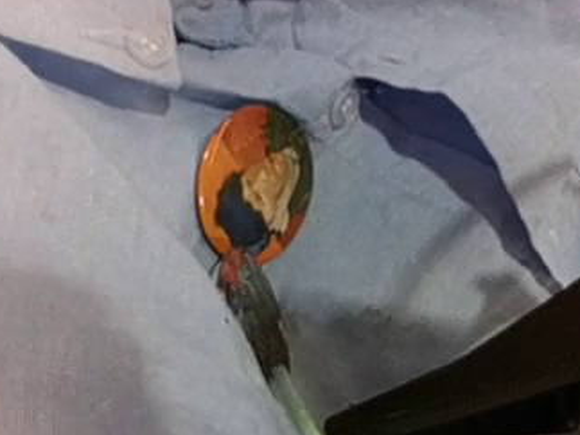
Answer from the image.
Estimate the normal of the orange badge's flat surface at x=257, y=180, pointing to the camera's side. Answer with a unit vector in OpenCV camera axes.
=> [0.58, -0.06, -0.81]
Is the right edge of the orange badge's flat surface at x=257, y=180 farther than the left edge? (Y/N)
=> Y
